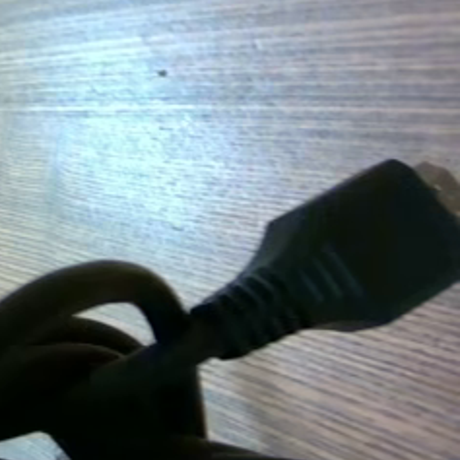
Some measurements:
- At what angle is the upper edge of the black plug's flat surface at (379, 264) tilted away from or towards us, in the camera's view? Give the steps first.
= Normal (right, down, forward): [0.29, -0.17, -0.94]
Result: Away by 8°.
